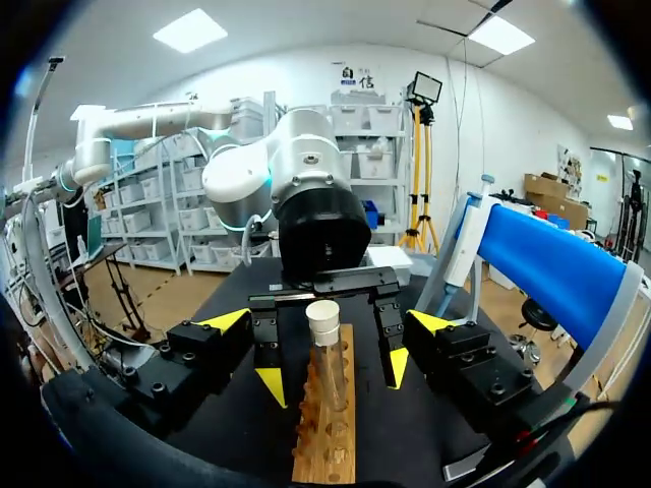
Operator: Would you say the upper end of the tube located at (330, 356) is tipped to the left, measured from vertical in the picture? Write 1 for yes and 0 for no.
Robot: 1
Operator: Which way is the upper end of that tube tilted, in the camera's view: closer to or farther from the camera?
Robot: Closer to the camera
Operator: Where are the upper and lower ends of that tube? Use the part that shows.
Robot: (321, 300) and (339, 411)
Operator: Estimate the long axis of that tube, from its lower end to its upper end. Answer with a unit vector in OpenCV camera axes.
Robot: x=-0.10, y=-0.93, z=-0.35
